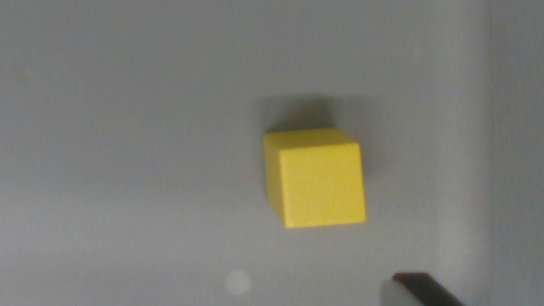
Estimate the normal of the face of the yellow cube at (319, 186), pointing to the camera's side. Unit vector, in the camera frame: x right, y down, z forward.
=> (0.20, 0.21, -0.96)
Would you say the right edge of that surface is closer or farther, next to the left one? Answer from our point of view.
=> farther
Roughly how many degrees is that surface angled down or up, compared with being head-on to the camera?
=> down by 15 degrees
